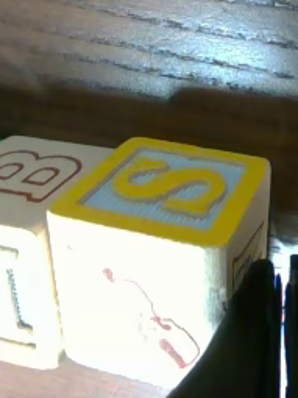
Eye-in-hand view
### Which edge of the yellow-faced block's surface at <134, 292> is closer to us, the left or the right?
The right edge

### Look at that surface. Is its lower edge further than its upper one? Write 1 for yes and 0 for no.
1

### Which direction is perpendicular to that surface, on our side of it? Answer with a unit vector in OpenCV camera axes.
[-0.44, 0.48, -0.76]

